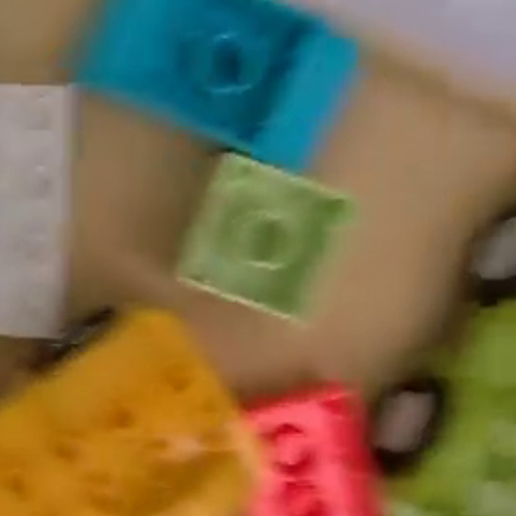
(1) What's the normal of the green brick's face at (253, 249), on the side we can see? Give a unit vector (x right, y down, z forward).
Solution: x=0.18, y=0.14, z=-0.97
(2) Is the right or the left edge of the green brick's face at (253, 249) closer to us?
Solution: Left
